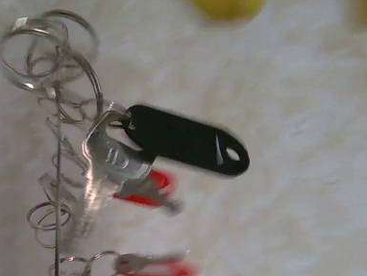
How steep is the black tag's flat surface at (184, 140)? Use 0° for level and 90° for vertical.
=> 38°.
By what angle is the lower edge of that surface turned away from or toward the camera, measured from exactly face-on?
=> Toward the camera by 25°.
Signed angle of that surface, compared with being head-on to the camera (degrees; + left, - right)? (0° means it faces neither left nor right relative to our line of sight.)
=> -28
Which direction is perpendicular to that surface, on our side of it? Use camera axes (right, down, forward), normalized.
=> x=0.43, y=-0.38, z=-0.82
